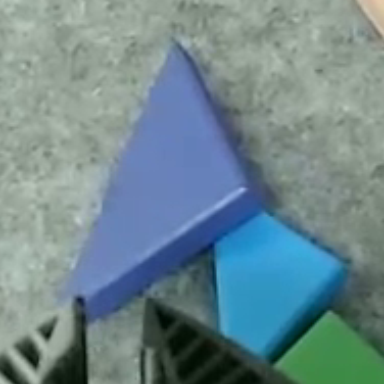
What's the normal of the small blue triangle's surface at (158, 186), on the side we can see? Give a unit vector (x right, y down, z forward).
x=-0.31, y=-0.47, z=-0.82
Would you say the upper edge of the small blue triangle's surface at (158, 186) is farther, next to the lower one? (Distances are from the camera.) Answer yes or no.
Yes
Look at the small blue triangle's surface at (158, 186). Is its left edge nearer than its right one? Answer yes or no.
No
